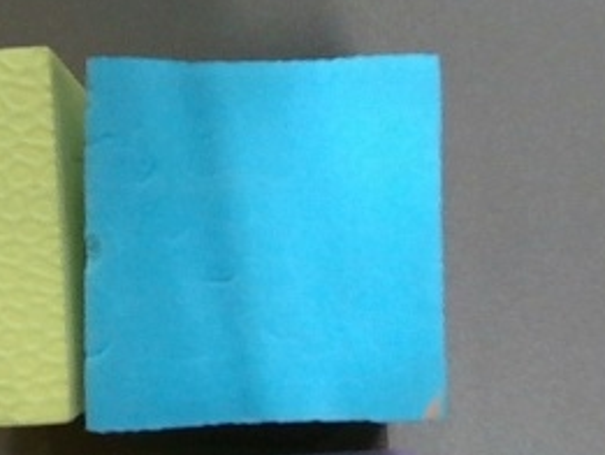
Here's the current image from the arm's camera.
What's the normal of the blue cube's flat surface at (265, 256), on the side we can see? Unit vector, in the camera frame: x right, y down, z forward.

x=0.03, y=-0.09, z=-1.00

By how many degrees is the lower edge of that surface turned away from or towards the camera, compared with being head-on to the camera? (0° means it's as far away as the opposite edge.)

3° towards

